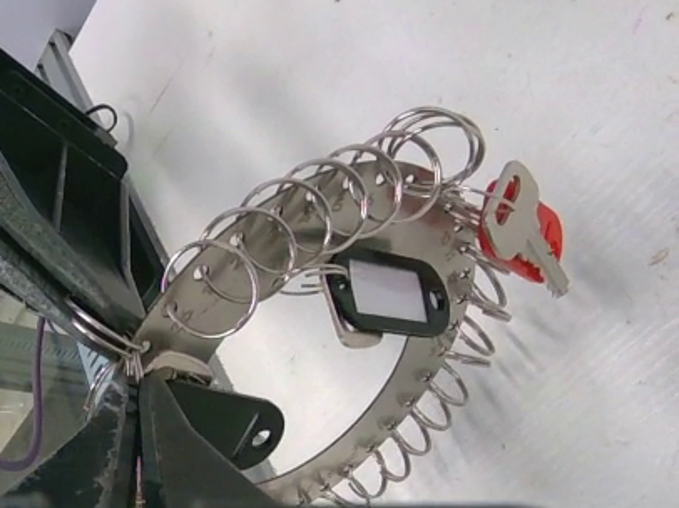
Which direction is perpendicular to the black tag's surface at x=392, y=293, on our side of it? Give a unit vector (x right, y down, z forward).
[0.59, -0.16, -0.79]

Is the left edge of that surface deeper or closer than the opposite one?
Closer

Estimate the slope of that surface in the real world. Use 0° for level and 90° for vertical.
75°

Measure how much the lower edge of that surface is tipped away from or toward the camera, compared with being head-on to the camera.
8° toward

